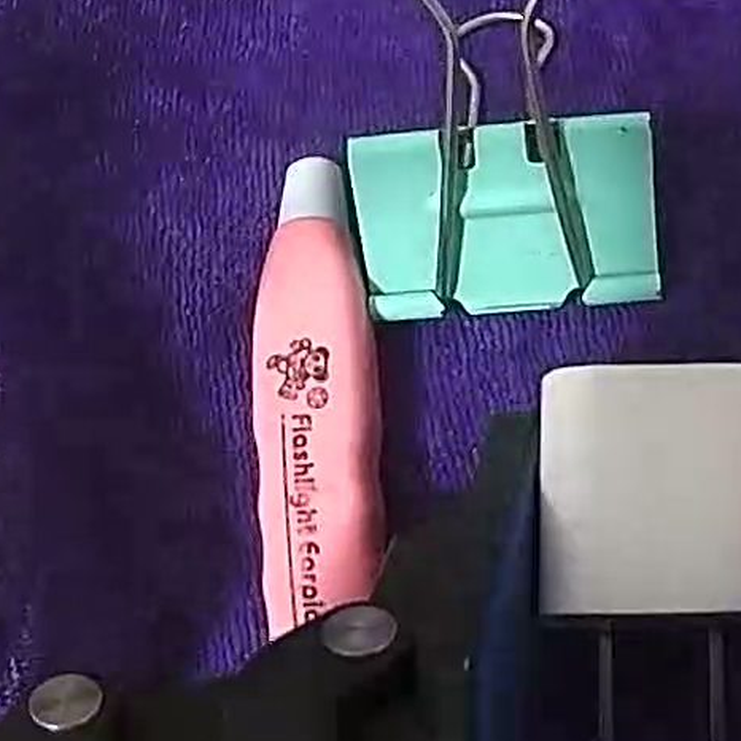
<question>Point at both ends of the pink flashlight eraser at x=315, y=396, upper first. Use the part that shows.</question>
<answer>x=313, y=157 and x=331, y=634</answer>
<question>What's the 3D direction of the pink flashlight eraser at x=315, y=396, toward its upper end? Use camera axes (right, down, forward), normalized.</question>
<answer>(-0.04, -0.94, 0.35)</answer>
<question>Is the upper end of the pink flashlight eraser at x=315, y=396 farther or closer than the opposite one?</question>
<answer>Farther</answer>
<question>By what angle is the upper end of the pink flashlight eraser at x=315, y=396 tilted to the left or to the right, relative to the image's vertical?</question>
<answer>Left by 2°</answer>
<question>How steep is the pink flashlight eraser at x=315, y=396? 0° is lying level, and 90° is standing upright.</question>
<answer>1°</answer>
